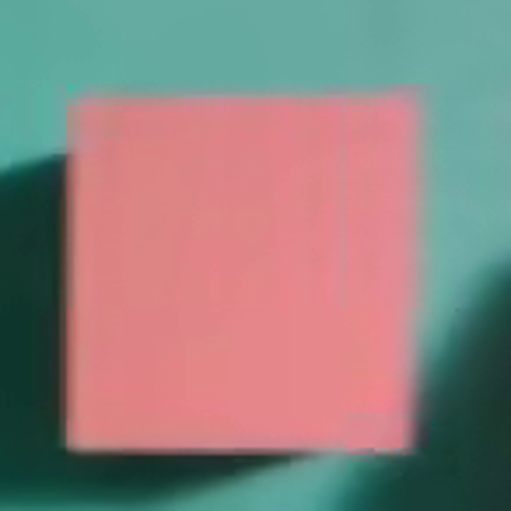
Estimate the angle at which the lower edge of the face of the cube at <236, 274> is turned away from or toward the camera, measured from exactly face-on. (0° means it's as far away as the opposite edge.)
6 degrees toward
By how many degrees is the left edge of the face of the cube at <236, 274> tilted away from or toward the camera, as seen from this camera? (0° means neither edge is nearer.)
6 degrees toward
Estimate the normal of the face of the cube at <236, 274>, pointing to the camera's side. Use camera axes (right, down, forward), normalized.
(0.11, -0.11, -0.99)
